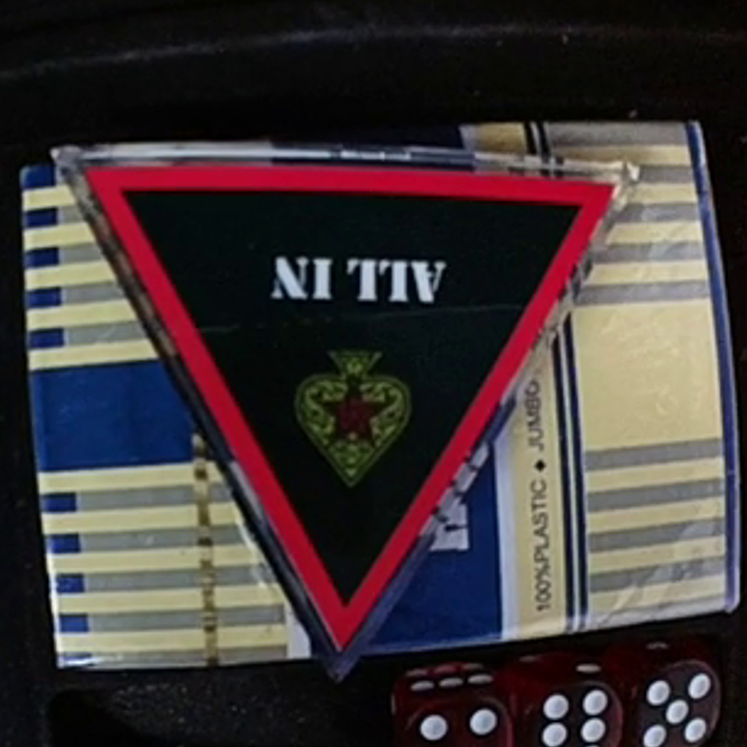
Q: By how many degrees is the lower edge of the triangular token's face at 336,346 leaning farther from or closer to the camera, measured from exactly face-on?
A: closer by 4 degrees
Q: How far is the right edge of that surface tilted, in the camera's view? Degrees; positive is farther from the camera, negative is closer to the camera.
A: 3
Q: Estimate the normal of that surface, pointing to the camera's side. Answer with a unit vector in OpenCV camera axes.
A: (0.10, -0.04, -0.99)
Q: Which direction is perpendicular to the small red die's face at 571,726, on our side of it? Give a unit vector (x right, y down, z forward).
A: (0.13, -0.09, -0.99)
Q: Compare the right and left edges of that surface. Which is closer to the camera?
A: left
